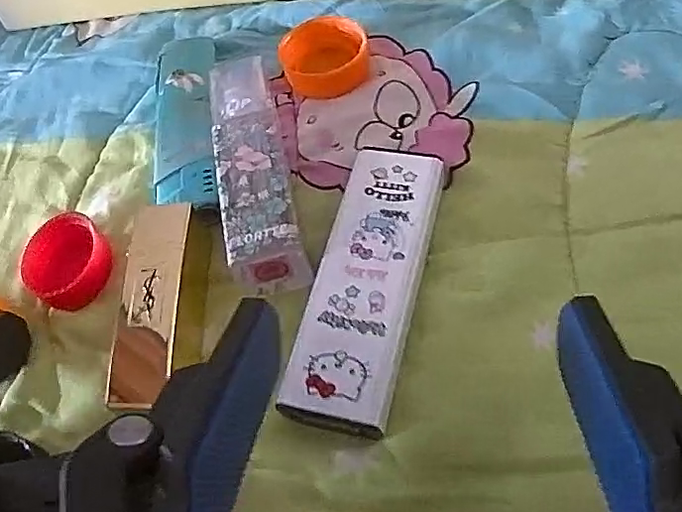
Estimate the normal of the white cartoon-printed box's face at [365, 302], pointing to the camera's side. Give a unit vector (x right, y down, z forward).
[-0.19, -0.49, -0.85]
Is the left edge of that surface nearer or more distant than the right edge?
more distant
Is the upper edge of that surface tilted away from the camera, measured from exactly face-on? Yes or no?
yes
